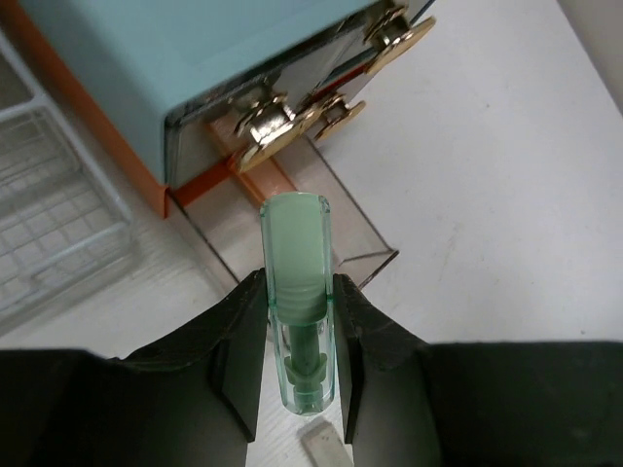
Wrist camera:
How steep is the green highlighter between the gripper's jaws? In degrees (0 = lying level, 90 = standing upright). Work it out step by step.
Ends: upper (292, 191); lower (308, 414)
Axis, lower to upper (right, down, forward): (-0.06, -1.00, -0.07)
Up: (0.35, -0.16, -0.92)
Result: 12°.
